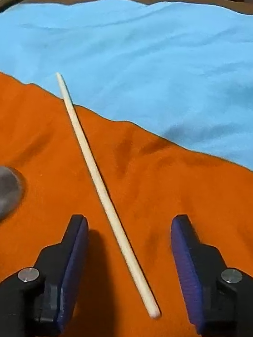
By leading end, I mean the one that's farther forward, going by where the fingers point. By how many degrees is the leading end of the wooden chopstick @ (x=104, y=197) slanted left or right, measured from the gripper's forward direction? 24 degrees left
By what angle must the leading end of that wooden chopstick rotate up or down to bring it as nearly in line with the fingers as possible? turn it 32 degrees down
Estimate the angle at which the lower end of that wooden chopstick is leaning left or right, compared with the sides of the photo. 22 degrees right
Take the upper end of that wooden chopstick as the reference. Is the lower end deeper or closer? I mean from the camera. closer
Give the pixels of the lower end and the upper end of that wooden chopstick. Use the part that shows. (x=157, y=318) and (x=56, y=72)
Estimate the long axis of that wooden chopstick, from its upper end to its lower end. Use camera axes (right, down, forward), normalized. [0.36, 0.72, -0.59]
